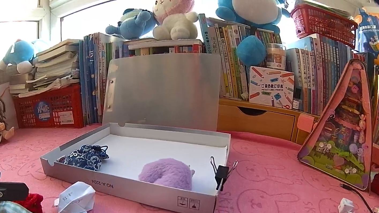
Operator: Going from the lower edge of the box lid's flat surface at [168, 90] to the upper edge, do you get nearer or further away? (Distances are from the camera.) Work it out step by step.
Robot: Normal (right, down, forward): [-0.21, -0.12, -0.97]
Result: further away
